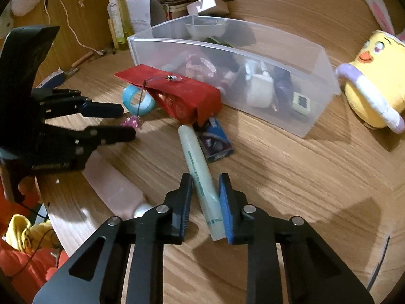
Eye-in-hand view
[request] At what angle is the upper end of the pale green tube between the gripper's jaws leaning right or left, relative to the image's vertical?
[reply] 18 deg left
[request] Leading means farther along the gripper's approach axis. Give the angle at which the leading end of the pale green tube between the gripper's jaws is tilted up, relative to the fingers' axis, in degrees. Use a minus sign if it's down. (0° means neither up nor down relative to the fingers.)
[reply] 37
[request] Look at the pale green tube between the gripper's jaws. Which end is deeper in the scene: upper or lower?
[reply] the upper end
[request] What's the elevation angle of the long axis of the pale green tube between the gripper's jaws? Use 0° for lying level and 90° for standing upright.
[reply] 1 deg
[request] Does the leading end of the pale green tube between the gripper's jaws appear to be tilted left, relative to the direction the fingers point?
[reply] yes
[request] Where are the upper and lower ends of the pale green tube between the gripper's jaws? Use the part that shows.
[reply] 184,124 and 221,238
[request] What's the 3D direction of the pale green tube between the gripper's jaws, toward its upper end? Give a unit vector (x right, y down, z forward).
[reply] (-0.28, -0.80, 0.53)
